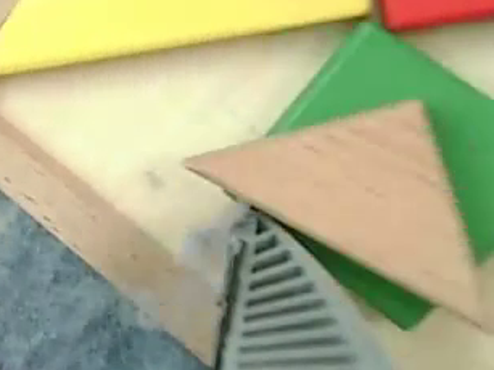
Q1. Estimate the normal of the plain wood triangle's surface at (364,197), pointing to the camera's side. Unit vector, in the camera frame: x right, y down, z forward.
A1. [0.08, -0.19, -0.98]

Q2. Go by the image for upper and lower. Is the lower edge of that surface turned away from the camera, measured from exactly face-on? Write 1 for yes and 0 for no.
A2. 0

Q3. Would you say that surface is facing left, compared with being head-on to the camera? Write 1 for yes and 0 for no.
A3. 0

